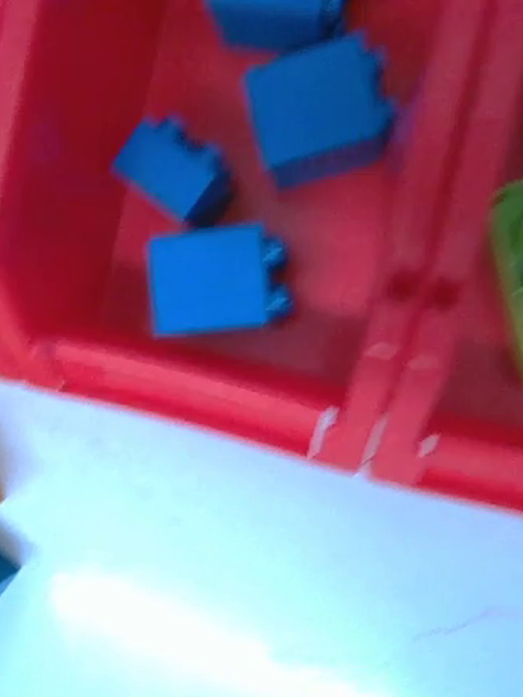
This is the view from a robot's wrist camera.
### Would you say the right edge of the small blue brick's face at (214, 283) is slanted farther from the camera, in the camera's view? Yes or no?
no

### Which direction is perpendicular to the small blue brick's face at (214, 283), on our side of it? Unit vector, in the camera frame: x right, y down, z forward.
[-0.17, 0.00, -0.98]

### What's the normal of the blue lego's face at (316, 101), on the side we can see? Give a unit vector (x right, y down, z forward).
[-0.13, 0.03, -0.99]

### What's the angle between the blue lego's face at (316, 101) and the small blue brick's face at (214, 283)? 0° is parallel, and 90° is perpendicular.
3 degrees

